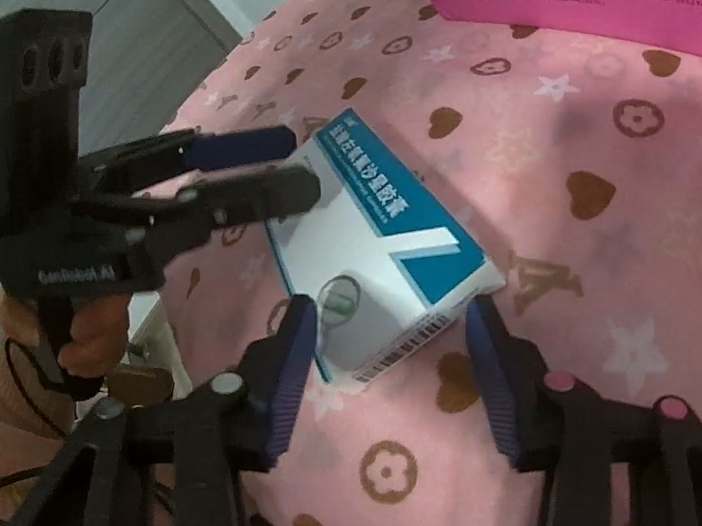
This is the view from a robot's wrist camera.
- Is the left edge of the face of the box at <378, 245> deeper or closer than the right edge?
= deeper
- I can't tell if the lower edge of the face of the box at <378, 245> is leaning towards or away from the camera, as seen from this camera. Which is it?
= towards
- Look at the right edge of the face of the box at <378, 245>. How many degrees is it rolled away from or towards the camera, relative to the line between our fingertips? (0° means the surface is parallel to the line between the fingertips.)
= towards by 26 degrees
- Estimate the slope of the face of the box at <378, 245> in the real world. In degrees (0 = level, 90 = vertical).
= 3 degrees
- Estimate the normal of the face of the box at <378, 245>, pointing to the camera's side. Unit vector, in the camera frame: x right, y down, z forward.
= (-0.50, -0.46, -0.73)
